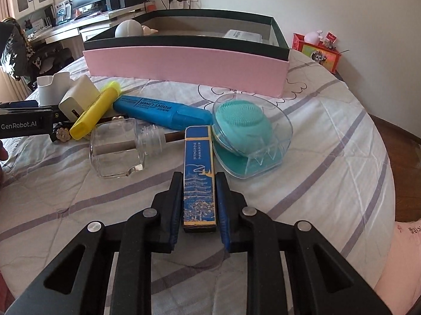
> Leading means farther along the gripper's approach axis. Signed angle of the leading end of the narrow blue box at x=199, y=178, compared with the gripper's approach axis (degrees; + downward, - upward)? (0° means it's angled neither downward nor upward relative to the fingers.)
-26
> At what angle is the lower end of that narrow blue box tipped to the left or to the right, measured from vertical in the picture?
2 deg right
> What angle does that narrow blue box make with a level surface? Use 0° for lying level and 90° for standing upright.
4 deg
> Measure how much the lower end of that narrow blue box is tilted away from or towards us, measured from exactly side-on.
38 deg towards
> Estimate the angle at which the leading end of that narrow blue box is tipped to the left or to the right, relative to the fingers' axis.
1 deg left
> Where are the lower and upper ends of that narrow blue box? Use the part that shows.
x=201, y=231 and x=197, y=125
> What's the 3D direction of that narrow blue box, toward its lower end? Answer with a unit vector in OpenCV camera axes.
(0.07, 0.75, -0.65)
